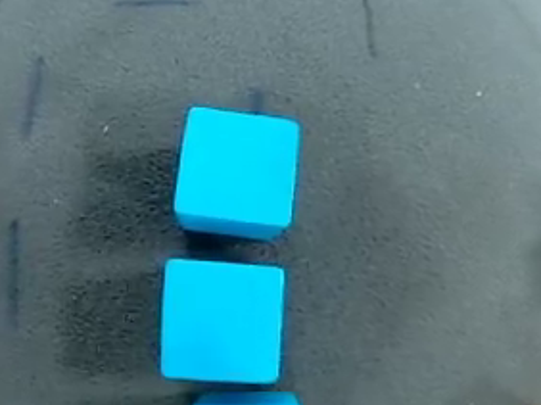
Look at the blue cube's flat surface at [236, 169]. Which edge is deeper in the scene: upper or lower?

upper

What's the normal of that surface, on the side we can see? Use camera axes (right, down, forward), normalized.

(0.16, -0.24, -0.96)

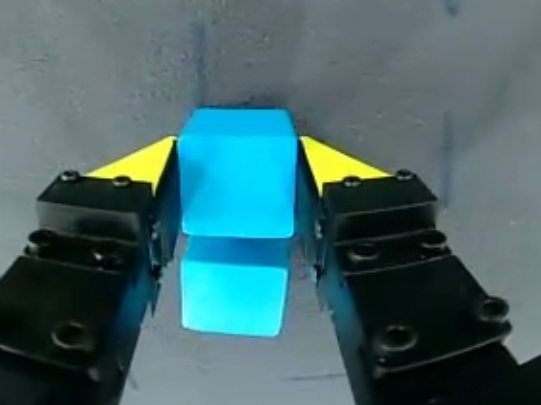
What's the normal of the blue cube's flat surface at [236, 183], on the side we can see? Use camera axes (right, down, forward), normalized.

(0.00, 0.43, -0.90)

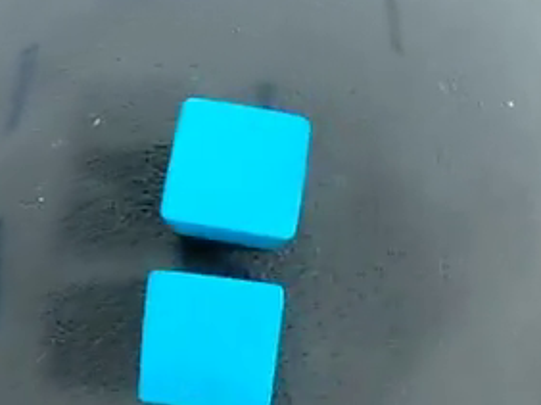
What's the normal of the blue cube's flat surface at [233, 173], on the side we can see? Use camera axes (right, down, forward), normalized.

(0.14, -0.22, -0.97)

